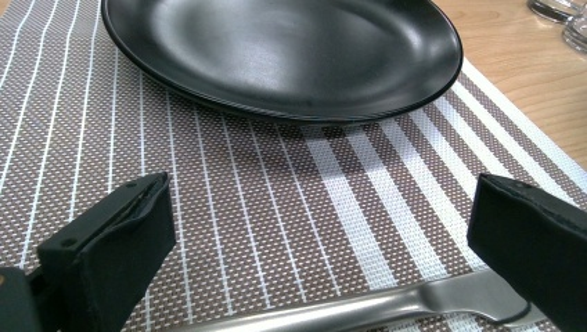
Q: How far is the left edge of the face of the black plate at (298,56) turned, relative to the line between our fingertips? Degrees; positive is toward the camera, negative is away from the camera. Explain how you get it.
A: Normal (right, down, forward): (0.09, -0.60, -0.80)
Line between the fingertips: (1.00, 0.00, 0.00)
Result: 5
